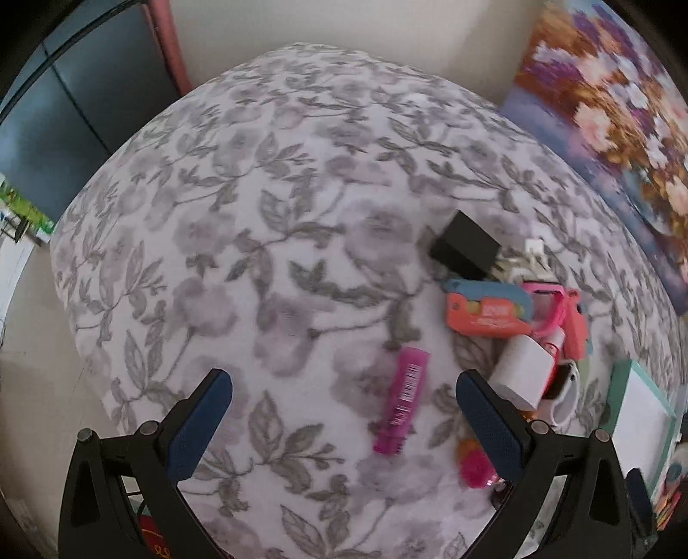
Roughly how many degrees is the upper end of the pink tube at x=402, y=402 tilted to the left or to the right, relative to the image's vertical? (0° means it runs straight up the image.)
right by 16°

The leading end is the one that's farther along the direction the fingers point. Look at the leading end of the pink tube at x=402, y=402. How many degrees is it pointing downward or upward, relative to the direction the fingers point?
up by 56°

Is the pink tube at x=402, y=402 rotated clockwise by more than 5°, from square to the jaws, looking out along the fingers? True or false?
true

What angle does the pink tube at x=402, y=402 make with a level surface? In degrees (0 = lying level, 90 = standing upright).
0°

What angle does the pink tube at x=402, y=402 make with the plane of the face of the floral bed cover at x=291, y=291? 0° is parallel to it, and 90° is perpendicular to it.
0°

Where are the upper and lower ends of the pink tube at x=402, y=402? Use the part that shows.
x=416, y=347 and x=385, y=456

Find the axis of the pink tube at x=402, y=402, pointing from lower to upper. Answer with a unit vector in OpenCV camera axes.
(0.29, -0.88, 0.36)

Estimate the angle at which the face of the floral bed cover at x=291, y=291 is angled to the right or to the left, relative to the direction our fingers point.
left by 1°

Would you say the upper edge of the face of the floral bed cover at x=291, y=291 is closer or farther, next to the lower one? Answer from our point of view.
farther

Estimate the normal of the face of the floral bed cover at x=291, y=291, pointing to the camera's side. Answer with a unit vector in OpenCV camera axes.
(0.00, -0.37, -0.93)

